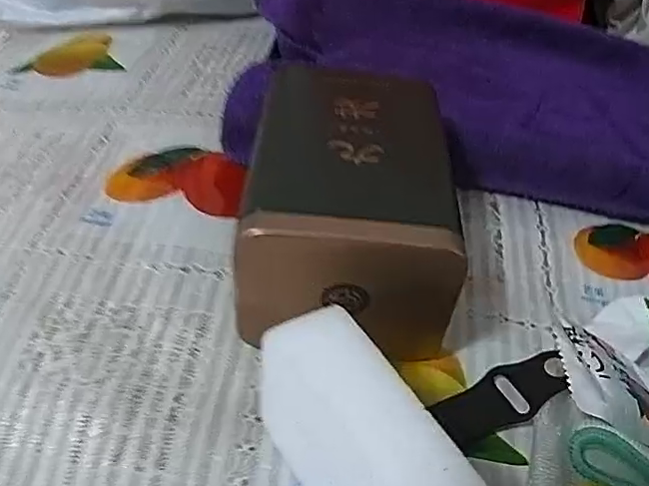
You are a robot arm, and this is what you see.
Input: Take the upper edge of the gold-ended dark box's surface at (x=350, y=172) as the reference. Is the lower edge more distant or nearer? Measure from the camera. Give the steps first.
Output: Normal (right, down, forward): [0.06, -0.71, -0.70]
Result: nearer
